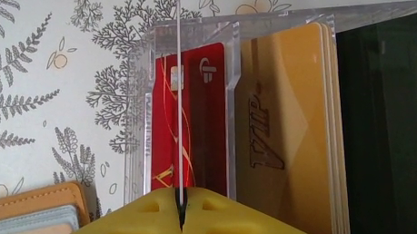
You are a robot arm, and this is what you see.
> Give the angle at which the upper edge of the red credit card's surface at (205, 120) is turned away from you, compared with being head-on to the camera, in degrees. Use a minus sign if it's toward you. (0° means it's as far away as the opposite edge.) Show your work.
Normal (right, down, forward): [-0.68, -0.04, -0.73]
Result: 3
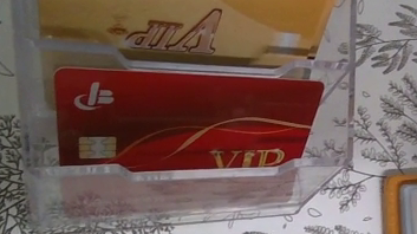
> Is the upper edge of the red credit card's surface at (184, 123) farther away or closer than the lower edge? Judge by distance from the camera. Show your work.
Normal (right, down, forward): [0.23, 0.52, -0.82]
Result: Closer.
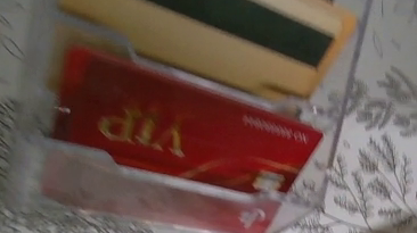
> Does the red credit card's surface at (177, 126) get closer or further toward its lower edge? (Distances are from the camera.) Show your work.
Normal (right, down, forward): [0.18, 0.48, -0.86]
Result: Further.
